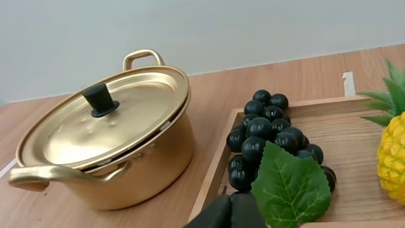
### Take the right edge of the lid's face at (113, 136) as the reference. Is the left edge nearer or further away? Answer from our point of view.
Further away

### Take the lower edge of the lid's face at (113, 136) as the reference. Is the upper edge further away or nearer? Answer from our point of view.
Further away

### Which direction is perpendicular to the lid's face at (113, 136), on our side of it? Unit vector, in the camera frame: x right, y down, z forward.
[-0.34, -0.79, -0.51]

